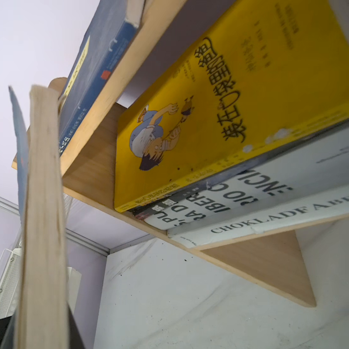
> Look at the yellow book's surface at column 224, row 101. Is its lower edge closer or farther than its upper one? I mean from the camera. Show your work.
Normal (right, down, forward): (-0.73, -0.32, -0.61)
Result: Closer.
